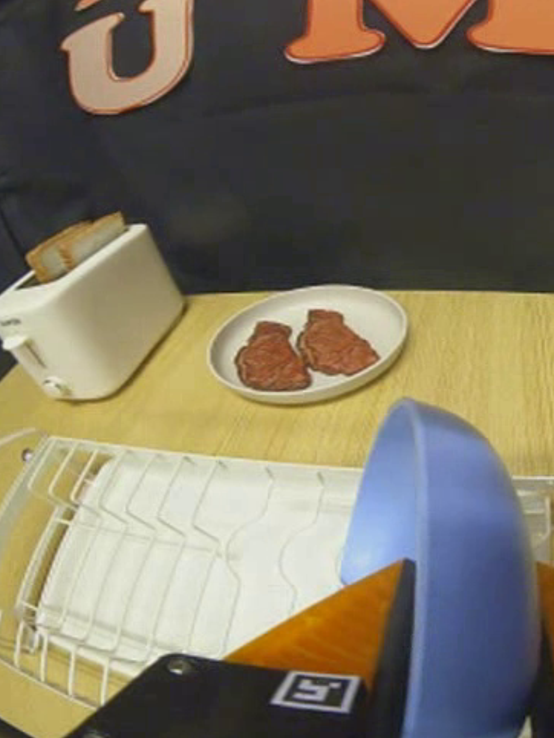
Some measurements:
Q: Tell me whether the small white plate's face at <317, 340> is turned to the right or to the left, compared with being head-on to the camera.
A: left
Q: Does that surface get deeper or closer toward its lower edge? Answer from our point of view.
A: closer
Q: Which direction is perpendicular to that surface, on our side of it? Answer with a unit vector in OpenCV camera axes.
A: (-0.26, -0.71, -0.66)
